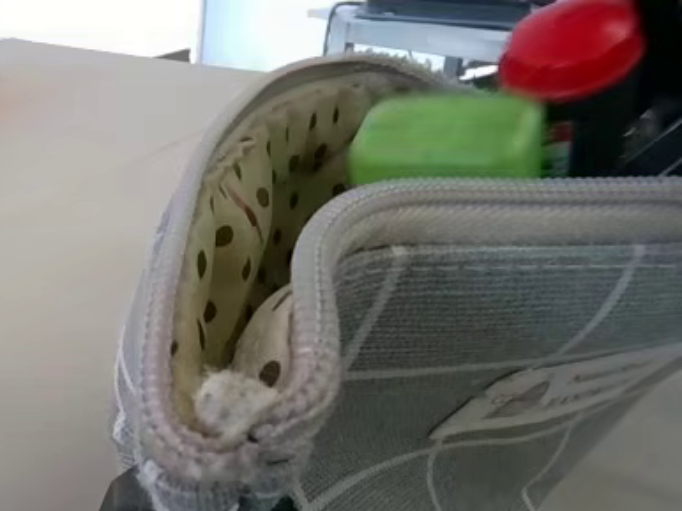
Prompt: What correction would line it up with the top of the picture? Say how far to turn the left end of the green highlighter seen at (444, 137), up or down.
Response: Turn it 3 deg up.

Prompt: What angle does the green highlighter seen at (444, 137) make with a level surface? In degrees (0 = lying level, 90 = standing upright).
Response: 7 deg.

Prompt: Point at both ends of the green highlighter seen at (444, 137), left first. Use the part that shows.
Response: (349, 142) and (548, 132)

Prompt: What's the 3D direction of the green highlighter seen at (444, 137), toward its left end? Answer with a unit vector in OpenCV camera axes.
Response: [-1.00, -0.02, -0.03]

